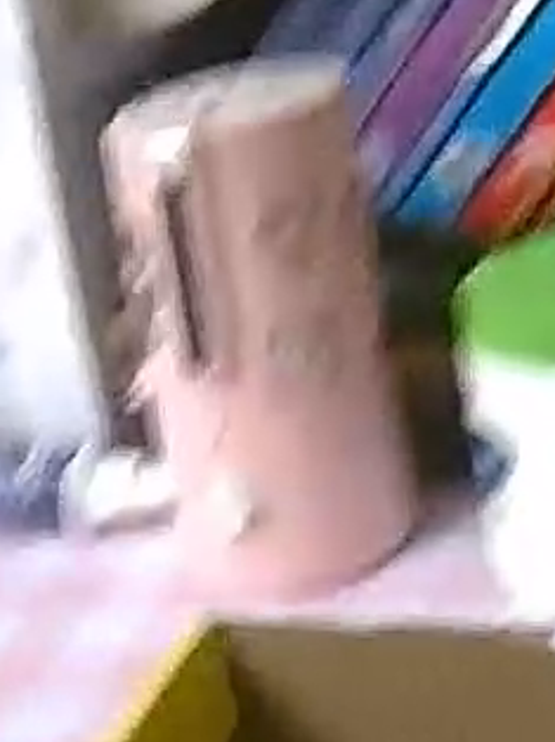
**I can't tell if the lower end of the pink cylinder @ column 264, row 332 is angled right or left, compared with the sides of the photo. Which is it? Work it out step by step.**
Ends: lower column 308, row 594; upper column 233, row 69
Result: right

